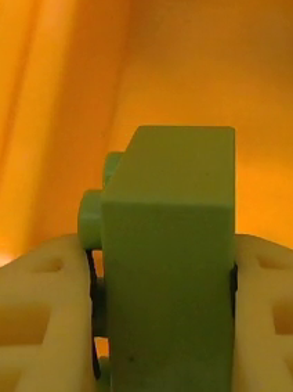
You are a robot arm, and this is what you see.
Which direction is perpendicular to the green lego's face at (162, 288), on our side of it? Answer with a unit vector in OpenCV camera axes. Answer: (-0.10, 0.46, -0.88)
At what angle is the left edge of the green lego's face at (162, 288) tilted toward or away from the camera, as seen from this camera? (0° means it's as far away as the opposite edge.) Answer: away by 6°
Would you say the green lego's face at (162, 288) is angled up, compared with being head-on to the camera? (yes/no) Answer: no
